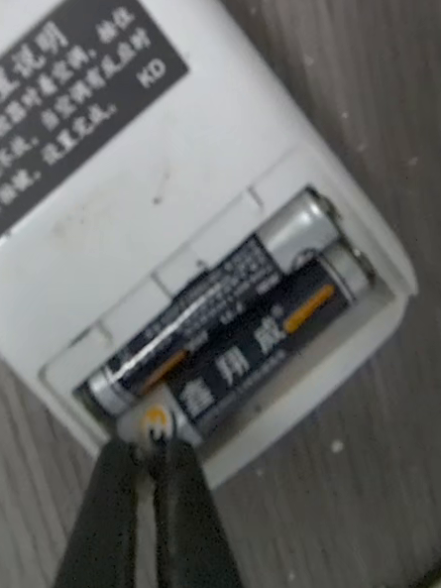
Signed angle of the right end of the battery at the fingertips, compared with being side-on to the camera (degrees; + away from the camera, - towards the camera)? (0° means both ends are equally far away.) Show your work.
Ends: right (327, 203); left (92, 408)
Axis, left to right (right, down, forward): [0.78, -0.62, -0.02]
Result: -2

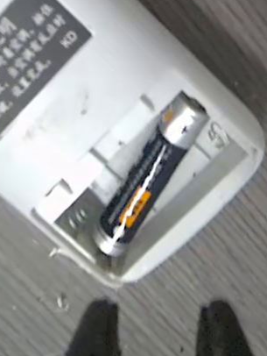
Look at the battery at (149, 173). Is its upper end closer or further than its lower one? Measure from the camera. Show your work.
Ends: upper (194, 99); lower (101, 252)
Axis, lower to upper (right, down, forward): [0.50, -0.74, -0.45]
Result: Closer.

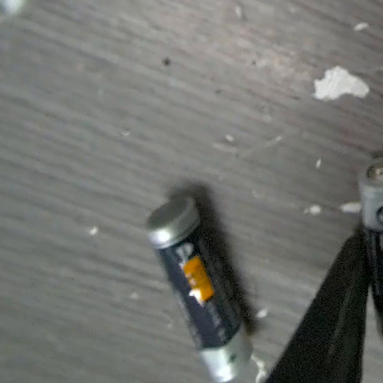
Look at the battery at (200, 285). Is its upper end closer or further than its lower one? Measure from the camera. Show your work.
Ends: upper (168, 201); lower (235, 377)
Axis, lower to upper (right, down, forward): [-0.35, -0.82, -0.45]
Result: Closer.

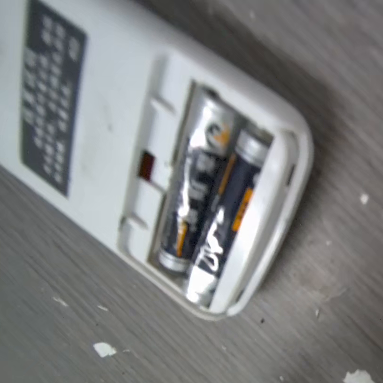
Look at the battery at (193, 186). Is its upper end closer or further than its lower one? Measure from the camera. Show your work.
Ends: upper (218, 96); lower (170, 271)
Axis, lower to upper (right, down, forward): [0.28, -0.89, -0.37]
Result: Closer.

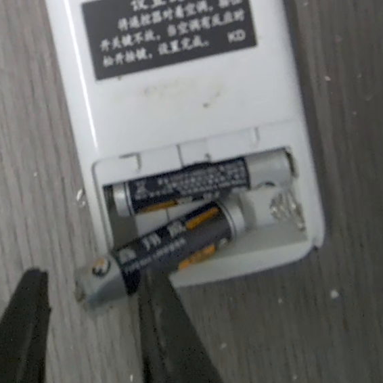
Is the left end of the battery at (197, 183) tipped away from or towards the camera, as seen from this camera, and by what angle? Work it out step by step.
Ends: left (107, 203); right (290, 162)
Axis, right to left (right, down, forward): [-0.97, 0.22, -0.05]
Result: 4° towards the camera.

